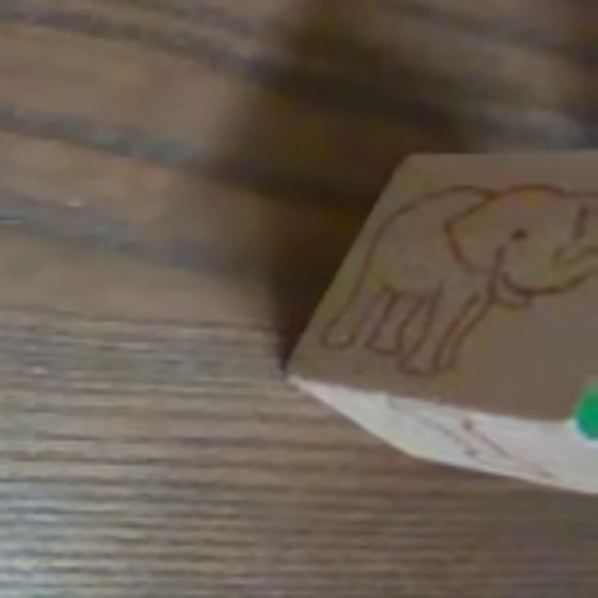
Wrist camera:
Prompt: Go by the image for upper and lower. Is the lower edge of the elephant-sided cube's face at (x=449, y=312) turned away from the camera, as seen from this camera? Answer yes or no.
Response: No.

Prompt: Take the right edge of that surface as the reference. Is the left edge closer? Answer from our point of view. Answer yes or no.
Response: No.

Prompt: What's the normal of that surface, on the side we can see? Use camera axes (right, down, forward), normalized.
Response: (-0.51, -0.43, -0.75)

